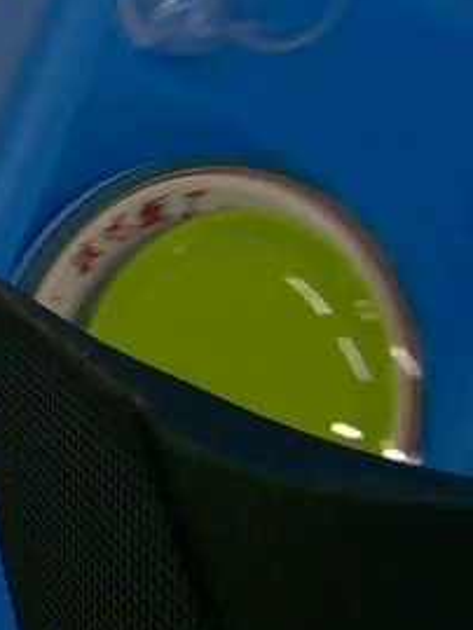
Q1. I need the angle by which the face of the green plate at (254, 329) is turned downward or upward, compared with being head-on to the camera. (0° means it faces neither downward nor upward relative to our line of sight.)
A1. downward by 14 degrees

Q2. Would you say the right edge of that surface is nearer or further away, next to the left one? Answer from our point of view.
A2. further away

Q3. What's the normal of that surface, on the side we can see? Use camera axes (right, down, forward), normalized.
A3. (0.60, 0.17, -0.78)

